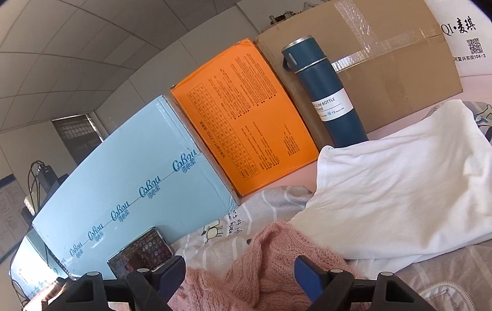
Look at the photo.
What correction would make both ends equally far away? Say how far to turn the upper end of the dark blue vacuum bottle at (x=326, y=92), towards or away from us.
turn it away from us by 6 degrees
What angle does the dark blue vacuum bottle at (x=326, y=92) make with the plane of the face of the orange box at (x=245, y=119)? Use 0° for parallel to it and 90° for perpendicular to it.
0 degrees
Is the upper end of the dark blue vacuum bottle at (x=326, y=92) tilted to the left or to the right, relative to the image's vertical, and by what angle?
to the left by 30 degrees
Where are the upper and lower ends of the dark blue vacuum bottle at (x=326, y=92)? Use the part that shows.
(x=294, y=41) and (x=353, y=146)
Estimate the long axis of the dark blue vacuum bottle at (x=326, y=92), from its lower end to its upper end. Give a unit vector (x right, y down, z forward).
x=-0.54, y=-0.83, z=-0.16
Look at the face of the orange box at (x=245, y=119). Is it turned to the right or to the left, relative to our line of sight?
to the left
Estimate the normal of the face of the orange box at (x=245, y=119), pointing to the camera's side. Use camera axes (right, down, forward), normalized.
x=-0.15, y=0.28, z=-0.95
